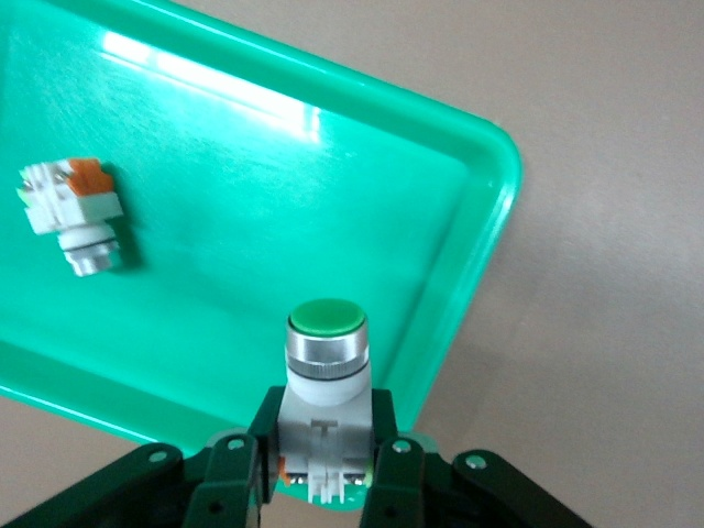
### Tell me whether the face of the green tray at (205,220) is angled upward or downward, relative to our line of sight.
Down

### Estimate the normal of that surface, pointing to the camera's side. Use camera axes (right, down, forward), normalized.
(-0.05, 0.24, -0.97)

